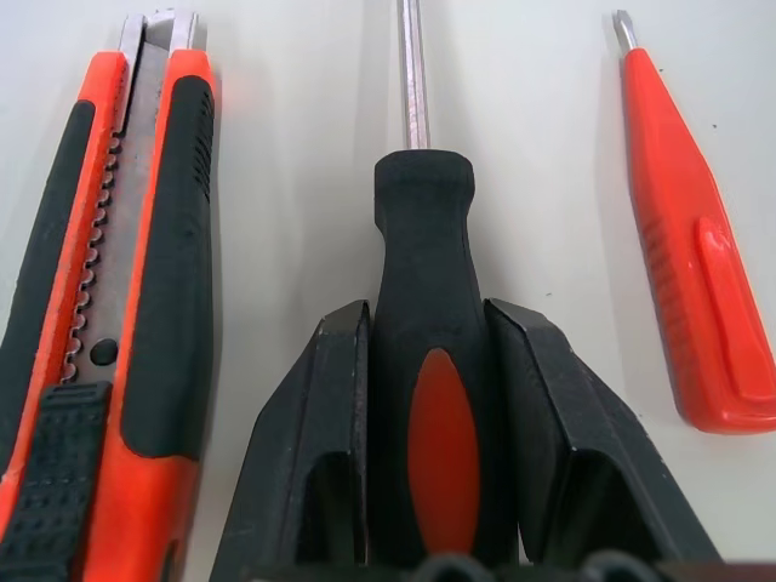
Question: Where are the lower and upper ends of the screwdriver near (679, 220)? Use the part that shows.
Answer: (736, 433) and (620, 10)

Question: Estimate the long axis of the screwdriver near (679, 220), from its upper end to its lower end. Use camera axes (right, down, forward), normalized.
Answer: (-0.05, 0.89, -0.45)

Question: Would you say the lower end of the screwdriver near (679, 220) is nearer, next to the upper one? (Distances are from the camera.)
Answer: Yes

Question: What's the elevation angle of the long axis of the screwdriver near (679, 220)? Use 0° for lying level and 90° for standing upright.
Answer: 2 deg

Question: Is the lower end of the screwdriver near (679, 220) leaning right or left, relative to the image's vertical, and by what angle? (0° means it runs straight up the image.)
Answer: 15 deg right

